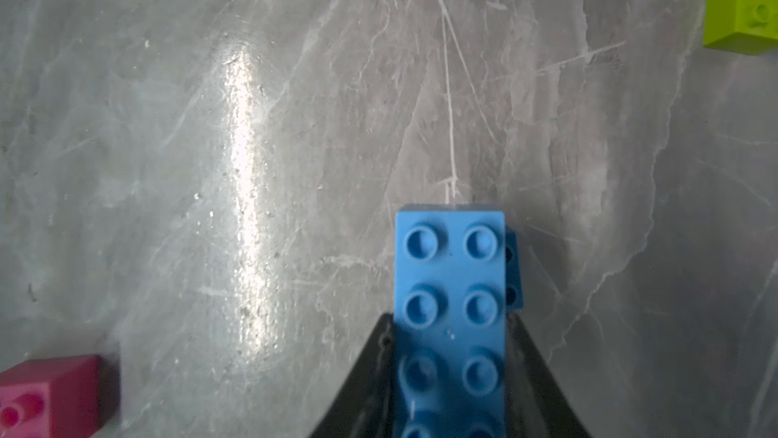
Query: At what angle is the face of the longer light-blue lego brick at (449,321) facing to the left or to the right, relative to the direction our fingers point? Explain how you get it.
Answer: Normal (right, down, forward): (-0.20, 0.05, -0.98)
Fingers: (0.14, -0.61, 0.78)
Result: left by 3°
